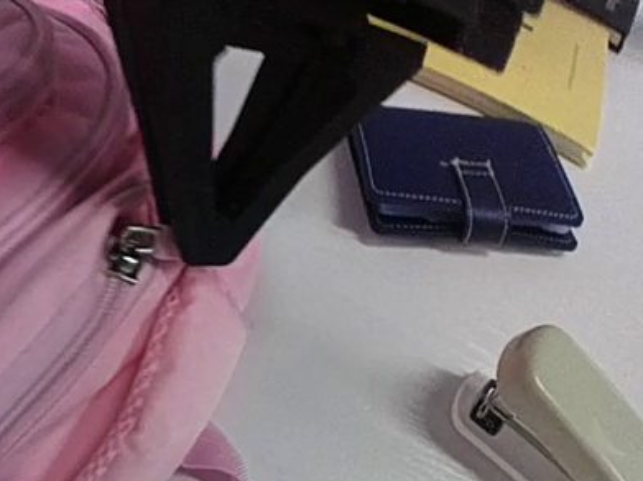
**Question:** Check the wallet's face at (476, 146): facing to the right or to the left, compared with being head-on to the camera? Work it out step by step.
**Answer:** Normal (right, down, forward): (0.10, -0.63, -0.77)
Result: to the right

